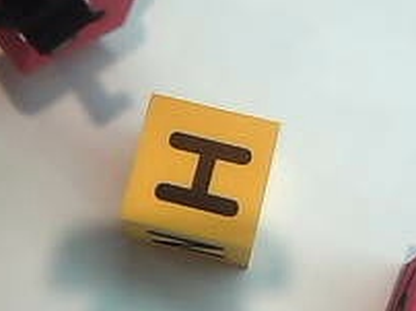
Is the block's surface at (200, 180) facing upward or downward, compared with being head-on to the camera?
up
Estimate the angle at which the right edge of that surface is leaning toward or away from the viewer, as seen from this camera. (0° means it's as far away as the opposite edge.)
0 degrees
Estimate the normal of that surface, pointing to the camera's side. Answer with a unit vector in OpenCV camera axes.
(0.00, -0.27, -0.96)
